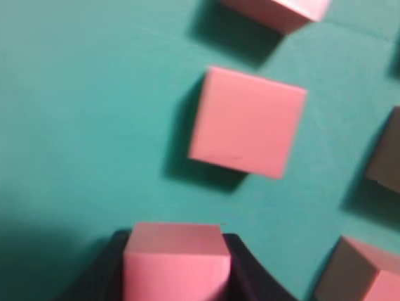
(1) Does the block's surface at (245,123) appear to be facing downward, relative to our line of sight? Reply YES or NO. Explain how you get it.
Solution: Normal (right, down, forward): [0.04, 0.21, -0.98]
Result: YES
